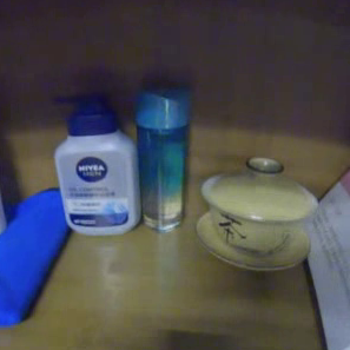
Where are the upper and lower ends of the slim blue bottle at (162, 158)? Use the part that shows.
(163, 88) and (160, 230)
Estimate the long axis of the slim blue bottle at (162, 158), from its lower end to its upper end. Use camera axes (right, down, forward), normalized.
x=0.03, y=-0.88, z=-0.48
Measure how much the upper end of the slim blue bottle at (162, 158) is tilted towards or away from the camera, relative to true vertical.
Towards by 4 degrees.
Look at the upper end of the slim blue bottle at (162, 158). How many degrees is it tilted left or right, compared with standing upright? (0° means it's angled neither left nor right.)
Right by 1 degree.
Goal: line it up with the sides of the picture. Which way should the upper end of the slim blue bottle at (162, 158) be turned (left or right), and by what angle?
Turn it left by 1 degree.
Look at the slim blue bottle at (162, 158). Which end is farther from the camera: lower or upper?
Lower.
